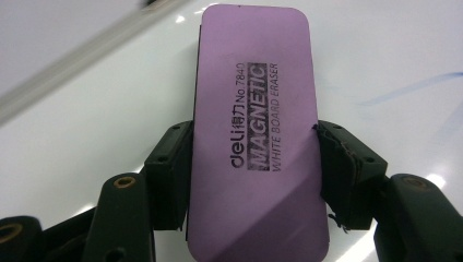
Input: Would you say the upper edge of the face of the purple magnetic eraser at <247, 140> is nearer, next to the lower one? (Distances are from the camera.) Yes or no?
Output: no
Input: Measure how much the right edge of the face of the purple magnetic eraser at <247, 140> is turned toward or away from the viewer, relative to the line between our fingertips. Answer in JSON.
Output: {"direction": "away", "degrees": 2}
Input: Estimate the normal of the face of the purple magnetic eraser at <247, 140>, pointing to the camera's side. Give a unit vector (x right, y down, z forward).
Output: x=0.04, y=-0.26, z=-0.96
